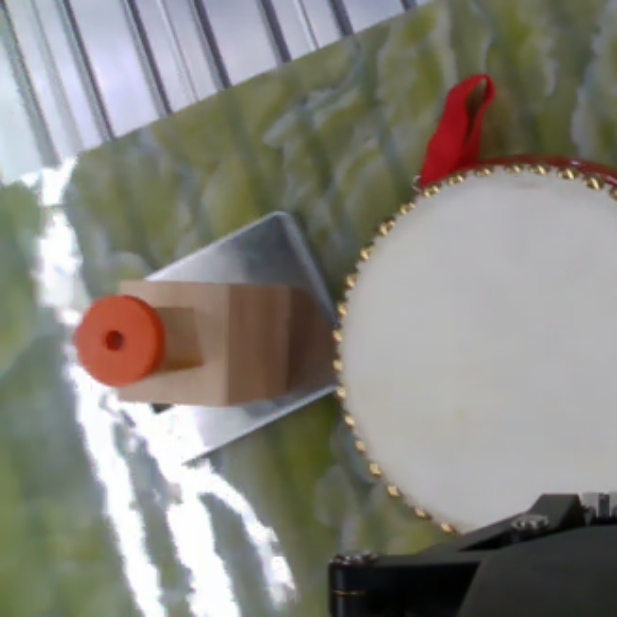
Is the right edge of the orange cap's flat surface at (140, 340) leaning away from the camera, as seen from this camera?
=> no
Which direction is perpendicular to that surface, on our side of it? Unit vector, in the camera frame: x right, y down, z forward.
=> [-0.43, -0.01, -0.90]
